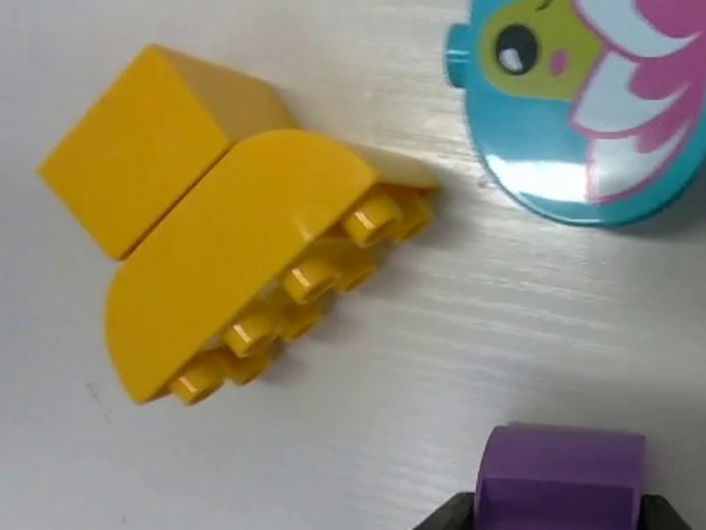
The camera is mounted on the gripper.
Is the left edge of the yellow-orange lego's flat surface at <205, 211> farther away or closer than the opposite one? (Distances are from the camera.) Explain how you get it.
Normal (right, down, forward): (-0.43, 0.07, -0.90)
Result: farther away

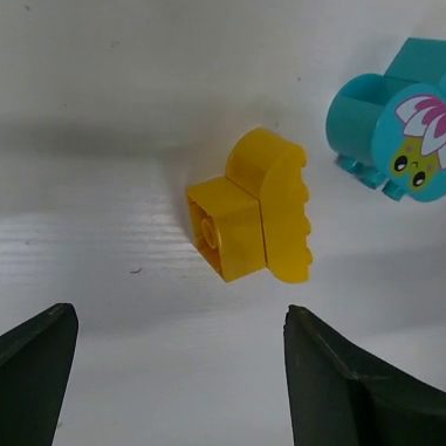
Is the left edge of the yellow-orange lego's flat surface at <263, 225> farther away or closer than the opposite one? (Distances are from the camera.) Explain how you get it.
Normal (right, down, forward): (0.41, 0.38, -0.83)
Result: closer

